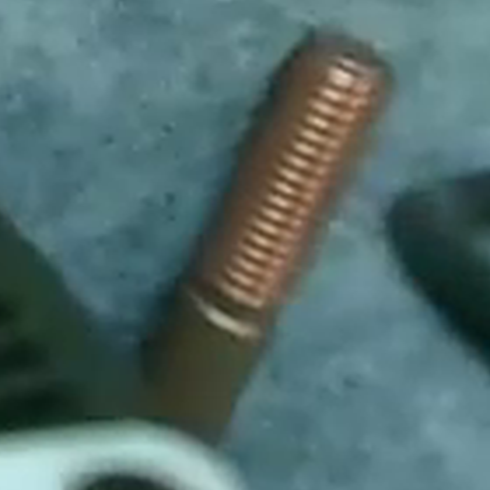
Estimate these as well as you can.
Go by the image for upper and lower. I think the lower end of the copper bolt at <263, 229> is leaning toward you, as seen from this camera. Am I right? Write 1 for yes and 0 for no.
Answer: 0
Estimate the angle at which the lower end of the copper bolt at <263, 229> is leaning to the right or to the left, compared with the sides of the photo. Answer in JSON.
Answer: {"direction": "left", "degrees": 25}
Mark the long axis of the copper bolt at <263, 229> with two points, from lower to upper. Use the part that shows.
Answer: <171, 426> and <353, 37>
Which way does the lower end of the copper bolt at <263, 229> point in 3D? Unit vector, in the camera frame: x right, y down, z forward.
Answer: x=-0.41, y=0.81, z=0.41
